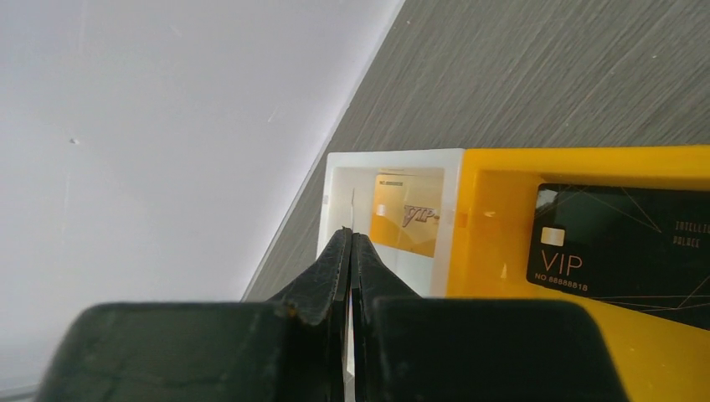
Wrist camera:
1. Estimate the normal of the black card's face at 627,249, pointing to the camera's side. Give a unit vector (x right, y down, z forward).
x=-0.77, y=-0.10, z=-0.63
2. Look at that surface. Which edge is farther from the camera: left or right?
The left edge
